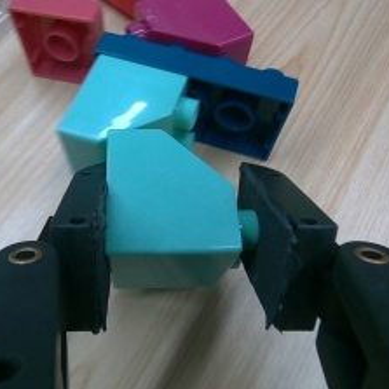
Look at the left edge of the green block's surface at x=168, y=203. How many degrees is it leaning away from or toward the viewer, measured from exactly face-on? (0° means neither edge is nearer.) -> 0 degrees
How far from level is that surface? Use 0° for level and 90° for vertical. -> 3 degrees
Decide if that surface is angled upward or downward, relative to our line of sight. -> Up
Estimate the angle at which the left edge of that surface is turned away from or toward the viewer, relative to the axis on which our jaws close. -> Away by 2 degrees
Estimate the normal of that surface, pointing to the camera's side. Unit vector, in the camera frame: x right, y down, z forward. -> [0.06, -0.50, -0.86]
